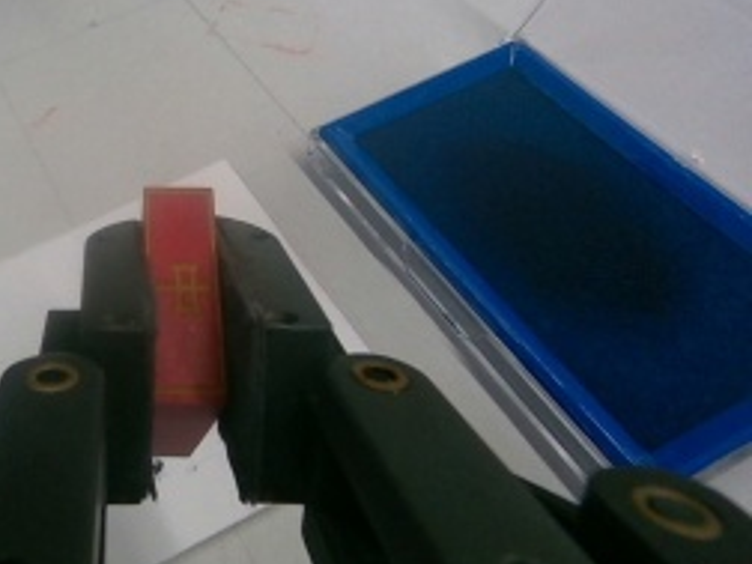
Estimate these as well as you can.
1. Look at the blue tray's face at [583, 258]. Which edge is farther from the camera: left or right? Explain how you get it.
Normal (right, down, forward): [0.21, -0.48, -0.85]
Result: right
